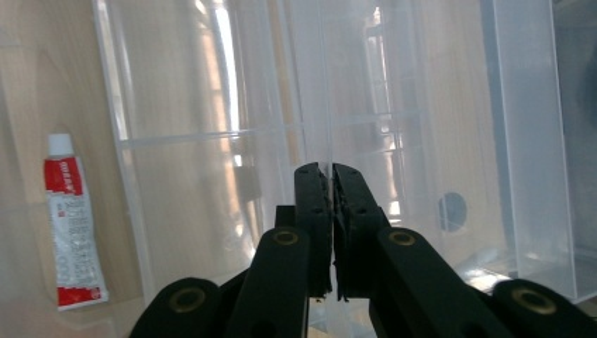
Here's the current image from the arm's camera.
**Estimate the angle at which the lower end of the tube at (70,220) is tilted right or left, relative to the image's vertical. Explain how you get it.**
Ends: lower (84,307); upper (58,134)
Result: right by 9°

